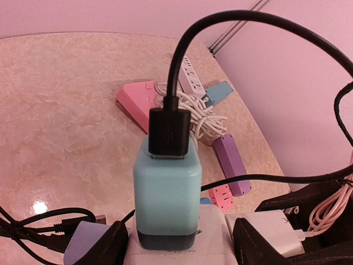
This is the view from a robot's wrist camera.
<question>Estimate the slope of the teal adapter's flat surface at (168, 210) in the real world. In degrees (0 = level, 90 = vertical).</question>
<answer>55 degrees</answer>
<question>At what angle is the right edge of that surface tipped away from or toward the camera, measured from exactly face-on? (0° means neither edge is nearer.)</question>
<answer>0 degrees</answer>
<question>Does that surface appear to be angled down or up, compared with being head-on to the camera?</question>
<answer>Down</answer>
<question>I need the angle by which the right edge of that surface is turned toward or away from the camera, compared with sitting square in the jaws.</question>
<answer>2 degrees away from the camera</answer>
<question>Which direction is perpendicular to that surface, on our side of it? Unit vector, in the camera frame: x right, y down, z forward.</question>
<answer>[0.03, 0.28, -0.96]</answer>
